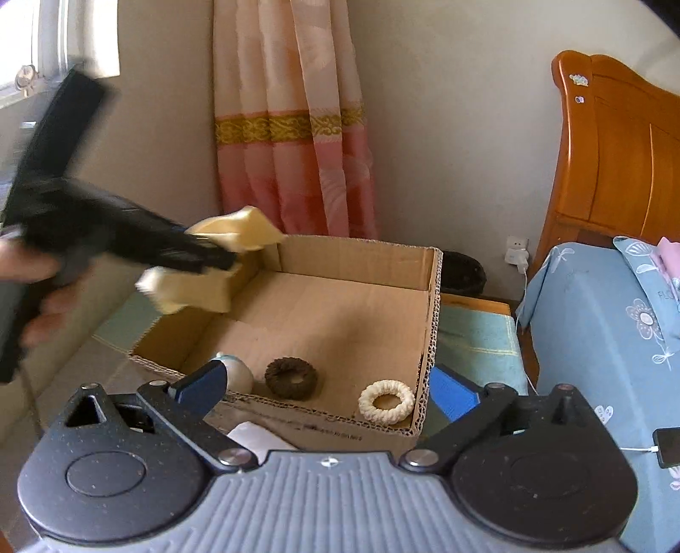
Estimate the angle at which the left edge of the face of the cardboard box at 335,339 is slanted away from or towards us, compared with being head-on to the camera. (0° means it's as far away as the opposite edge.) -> away by 3°
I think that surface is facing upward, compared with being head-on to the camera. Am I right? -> yes
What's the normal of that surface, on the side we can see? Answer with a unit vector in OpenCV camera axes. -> (-0.03, -0.84, -0.55)
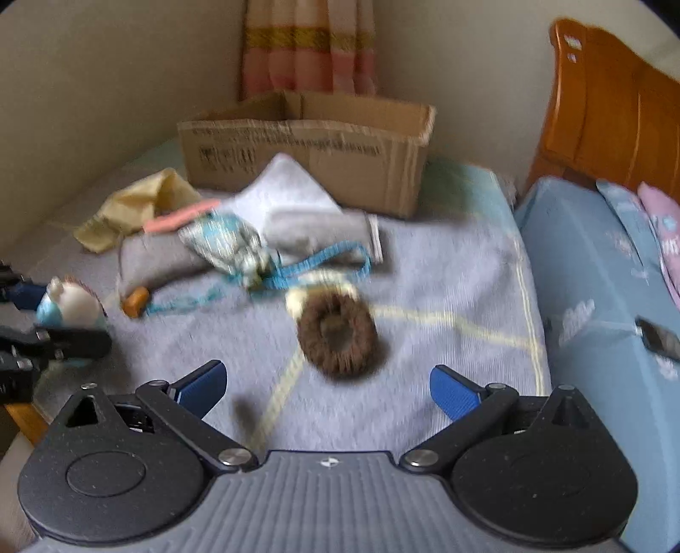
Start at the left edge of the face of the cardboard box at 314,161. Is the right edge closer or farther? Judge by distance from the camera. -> closer
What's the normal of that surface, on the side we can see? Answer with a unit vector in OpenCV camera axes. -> (-0.28, 0.62, -0.74)
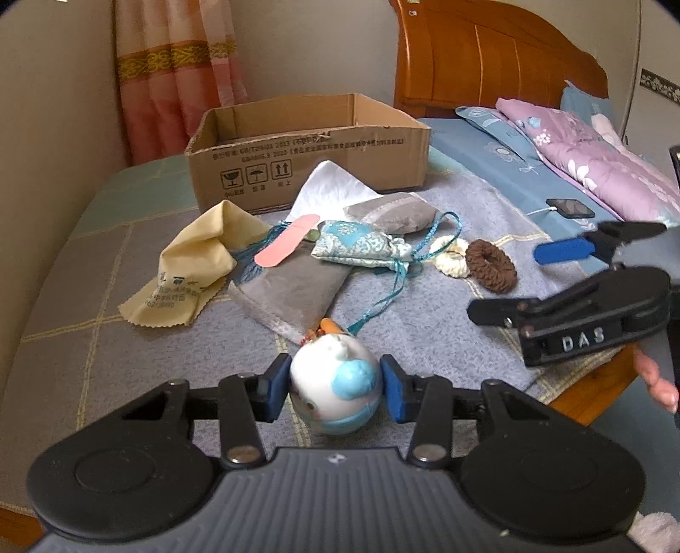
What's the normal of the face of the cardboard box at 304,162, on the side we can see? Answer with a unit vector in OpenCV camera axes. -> (0.30, 0.65, -0.70)
